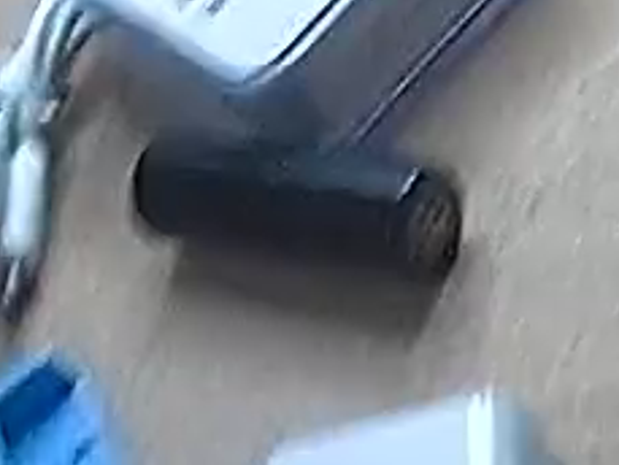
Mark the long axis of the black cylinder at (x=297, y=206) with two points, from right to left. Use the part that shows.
(x=464, y=229) and (x=130, y=184)
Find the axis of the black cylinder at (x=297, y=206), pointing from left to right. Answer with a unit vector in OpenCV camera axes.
(0.80, 0.12, -0.59)
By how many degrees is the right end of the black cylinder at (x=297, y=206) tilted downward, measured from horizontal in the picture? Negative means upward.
8
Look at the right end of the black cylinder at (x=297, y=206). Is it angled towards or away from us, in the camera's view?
Towards.
